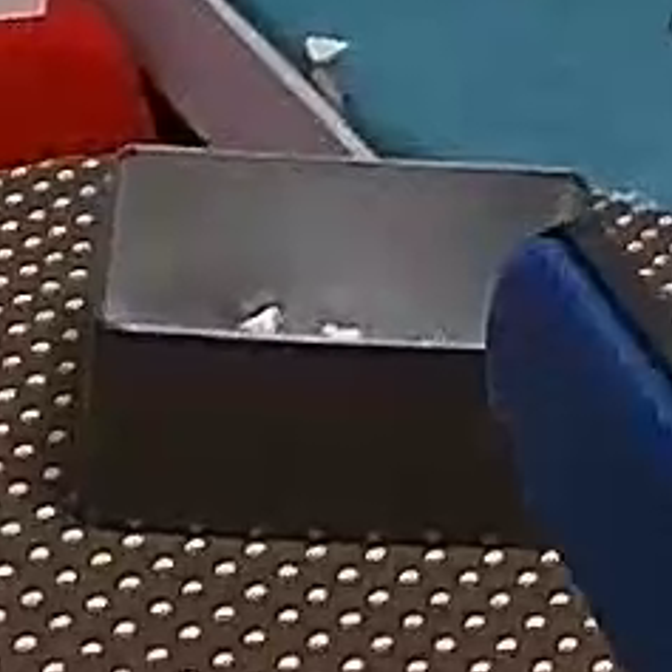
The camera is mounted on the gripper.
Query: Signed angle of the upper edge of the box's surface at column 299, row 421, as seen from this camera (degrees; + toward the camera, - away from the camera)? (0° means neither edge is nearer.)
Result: 37
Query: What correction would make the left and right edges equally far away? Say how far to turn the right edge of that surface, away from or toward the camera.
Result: turn it 3° toward the camera
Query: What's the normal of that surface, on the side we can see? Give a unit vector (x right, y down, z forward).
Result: (0.07, 0.57, -0.82)
